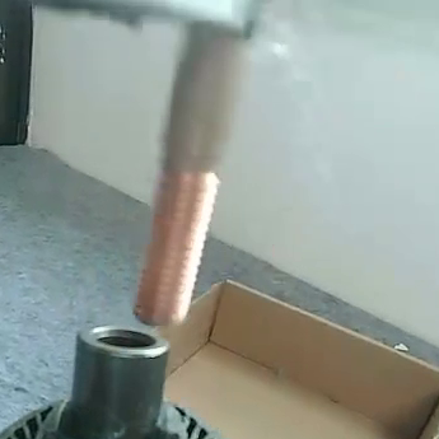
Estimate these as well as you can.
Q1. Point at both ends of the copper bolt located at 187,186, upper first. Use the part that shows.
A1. 215,27 and 162,327

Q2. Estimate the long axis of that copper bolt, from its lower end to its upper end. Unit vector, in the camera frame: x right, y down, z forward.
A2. (0.19, -0.95, -0.27)

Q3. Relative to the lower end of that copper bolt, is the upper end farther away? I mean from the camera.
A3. Nope.

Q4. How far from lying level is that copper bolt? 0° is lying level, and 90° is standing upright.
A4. 85 degrees.

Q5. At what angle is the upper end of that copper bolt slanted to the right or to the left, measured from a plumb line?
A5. 0 degrees.

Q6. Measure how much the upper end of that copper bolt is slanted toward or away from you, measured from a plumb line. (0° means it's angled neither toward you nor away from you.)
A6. 5 degrees away.

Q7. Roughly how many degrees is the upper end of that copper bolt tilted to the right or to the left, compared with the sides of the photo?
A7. 10 degrees right.

